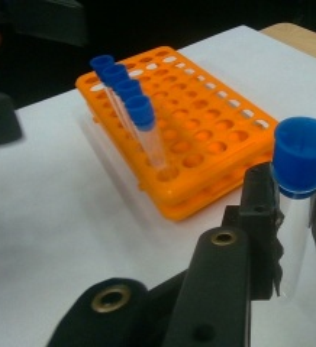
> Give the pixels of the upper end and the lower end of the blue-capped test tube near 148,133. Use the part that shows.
136,96 and 160,169
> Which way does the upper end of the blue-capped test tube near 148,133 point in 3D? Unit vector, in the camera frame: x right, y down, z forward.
x=-0.21, y=-0.63, z=-0.75
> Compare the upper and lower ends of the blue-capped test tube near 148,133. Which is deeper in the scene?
Lower.
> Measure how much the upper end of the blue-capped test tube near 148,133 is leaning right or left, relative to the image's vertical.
19 degrees left.
